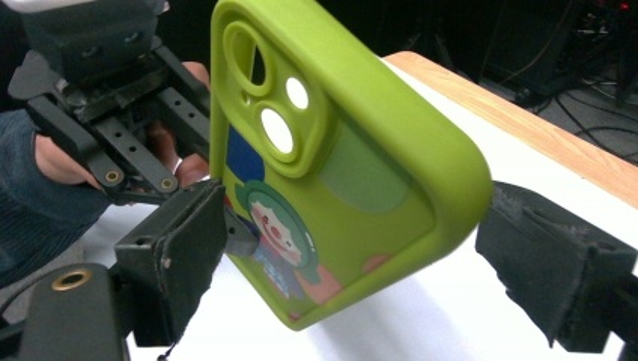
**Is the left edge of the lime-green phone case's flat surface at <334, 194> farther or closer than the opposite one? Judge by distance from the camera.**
farther

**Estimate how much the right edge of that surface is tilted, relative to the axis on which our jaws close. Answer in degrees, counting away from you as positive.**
-41

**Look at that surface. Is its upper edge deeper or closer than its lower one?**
closer

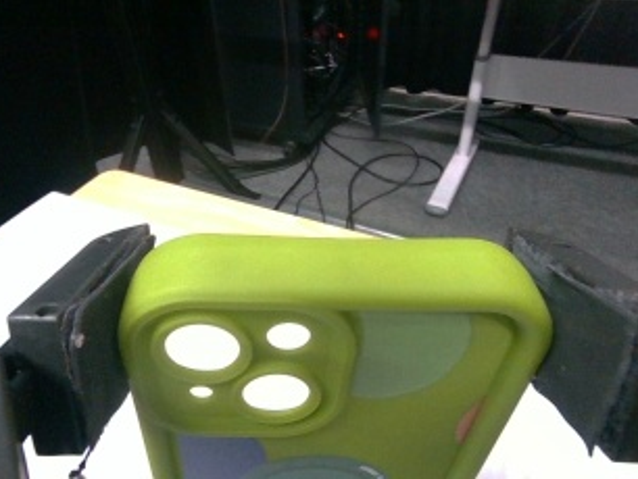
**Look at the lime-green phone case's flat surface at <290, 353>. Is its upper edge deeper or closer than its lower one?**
closer

